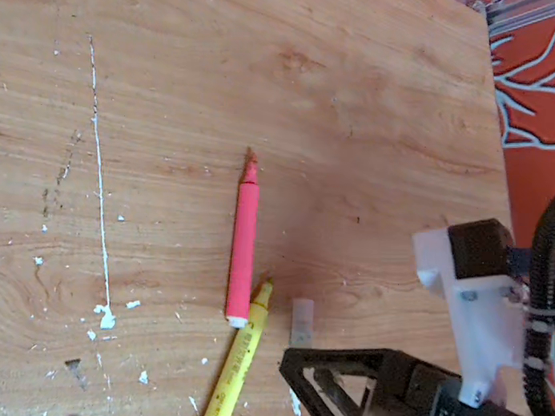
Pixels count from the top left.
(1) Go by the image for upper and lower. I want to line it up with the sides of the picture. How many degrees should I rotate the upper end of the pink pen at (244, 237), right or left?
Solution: turn it 5 degrees left
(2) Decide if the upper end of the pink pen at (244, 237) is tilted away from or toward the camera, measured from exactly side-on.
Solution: away
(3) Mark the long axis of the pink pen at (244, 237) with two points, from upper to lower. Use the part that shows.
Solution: (252, 150) and (235, 328)
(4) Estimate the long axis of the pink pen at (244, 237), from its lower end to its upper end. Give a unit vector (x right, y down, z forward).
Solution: x=0.09, y=-0.96, z=0.27
